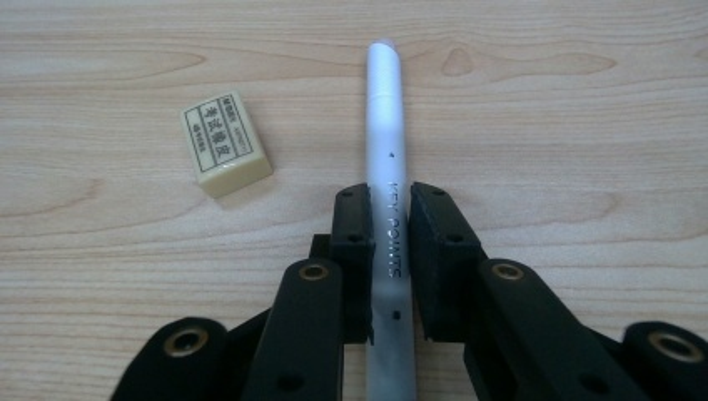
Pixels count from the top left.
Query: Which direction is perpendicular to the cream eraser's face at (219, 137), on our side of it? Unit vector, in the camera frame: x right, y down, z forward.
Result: x=-0.07, y=-0.41, z=-0.91
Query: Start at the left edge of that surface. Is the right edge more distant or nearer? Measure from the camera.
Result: nearer
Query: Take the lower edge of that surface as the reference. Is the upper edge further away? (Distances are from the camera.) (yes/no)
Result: yes
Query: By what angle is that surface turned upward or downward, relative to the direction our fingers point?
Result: up by 42°
